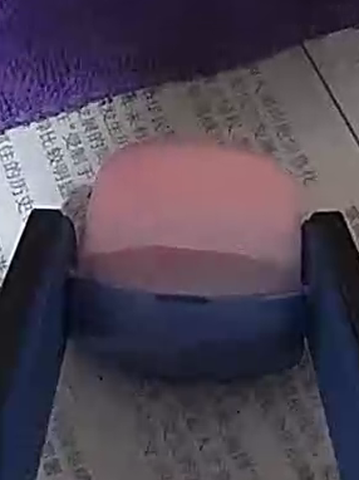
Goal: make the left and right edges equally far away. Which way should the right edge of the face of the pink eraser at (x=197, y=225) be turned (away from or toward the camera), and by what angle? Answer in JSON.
{"turn": "none", "degrees": 0}
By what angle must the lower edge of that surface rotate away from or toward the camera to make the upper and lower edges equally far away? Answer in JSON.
{"turn": "away", "degrees": 24}
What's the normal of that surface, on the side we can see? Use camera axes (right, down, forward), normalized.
(-0.01, -0.40, -0.92)
